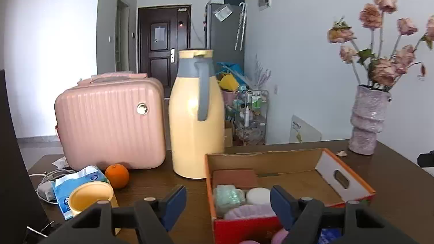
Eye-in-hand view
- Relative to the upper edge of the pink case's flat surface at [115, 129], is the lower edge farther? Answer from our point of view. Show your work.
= Normal (right, down, forward): [0.21, 0.31, -0.93]
Result: yep
